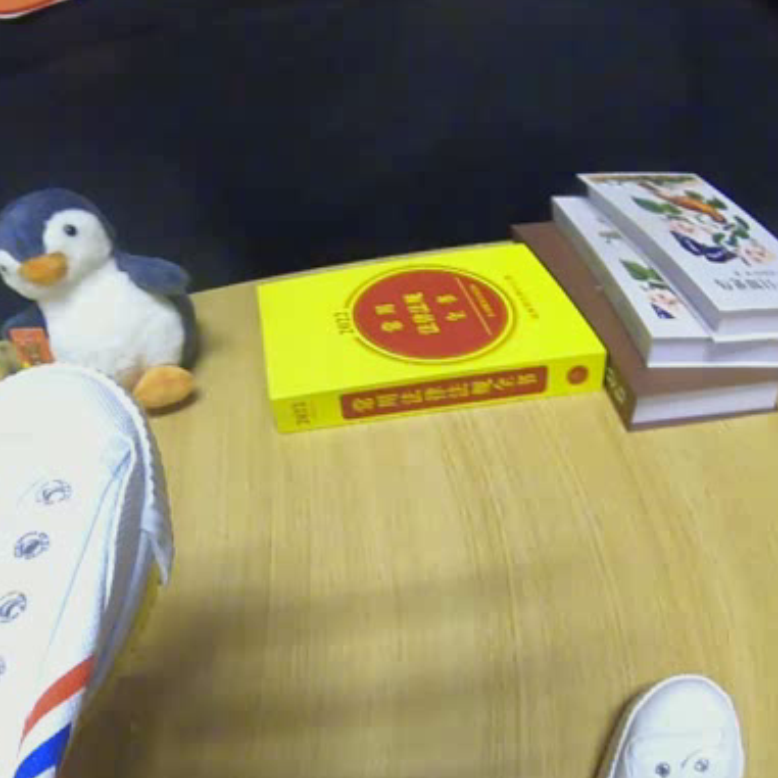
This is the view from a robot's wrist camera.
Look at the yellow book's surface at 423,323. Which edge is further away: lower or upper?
Upper
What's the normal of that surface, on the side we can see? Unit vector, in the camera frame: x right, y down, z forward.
x=-0.08, y=-0.75, z=-0.66
